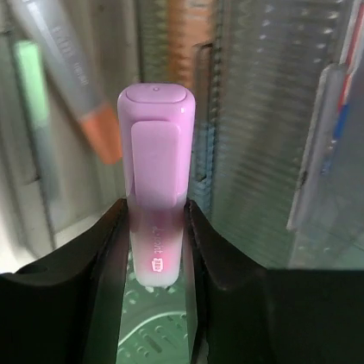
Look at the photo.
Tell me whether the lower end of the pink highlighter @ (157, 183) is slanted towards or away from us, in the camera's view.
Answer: Away
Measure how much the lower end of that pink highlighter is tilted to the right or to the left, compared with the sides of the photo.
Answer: 1 degree left
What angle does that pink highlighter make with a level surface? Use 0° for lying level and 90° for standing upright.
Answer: 5 degrees
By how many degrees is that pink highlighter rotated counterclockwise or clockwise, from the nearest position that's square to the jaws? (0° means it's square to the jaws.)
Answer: 2 degrees CW
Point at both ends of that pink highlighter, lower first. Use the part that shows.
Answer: (156, 285) and (158, 83)
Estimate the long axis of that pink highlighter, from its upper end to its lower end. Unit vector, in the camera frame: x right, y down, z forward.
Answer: x=-0.05, y=0.78, z=0.63
